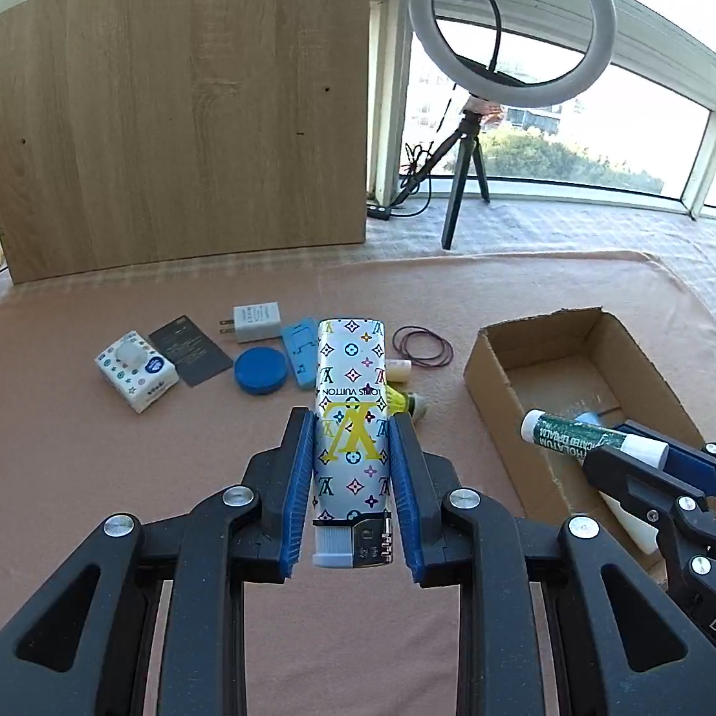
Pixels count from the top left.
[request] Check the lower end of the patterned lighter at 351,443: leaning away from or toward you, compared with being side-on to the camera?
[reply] toward
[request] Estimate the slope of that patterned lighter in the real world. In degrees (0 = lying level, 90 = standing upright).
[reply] 19 degrees
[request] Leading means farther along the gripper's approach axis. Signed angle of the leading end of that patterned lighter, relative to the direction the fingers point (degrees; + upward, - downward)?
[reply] 47
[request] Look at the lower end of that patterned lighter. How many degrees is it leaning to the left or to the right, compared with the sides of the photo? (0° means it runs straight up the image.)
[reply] 0 degrees
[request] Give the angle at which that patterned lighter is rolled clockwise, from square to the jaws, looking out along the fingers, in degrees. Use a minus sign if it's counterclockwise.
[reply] 0
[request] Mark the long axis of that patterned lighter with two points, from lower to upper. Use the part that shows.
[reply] 351,567 and 351,318
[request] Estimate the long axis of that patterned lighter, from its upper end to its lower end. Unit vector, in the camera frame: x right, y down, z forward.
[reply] x=0.01, y=0.93, z=-0.37
